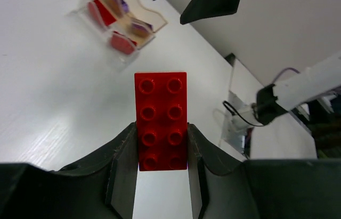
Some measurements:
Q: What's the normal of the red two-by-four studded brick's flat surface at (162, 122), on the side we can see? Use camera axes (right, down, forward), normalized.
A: [0.02, 0.16, -0.99]
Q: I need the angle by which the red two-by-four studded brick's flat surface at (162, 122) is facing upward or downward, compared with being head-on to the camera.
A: downward by 13°
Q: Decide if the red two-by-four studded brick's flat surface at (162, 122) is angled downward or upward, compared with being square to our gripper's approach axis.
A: upward
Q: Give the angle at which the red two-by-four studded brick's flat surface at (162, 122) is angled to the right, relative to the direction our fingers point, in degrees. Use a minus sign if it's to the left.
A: 2
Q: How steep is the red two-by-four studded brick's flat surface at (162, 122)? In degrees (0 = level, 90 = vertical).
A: 49°
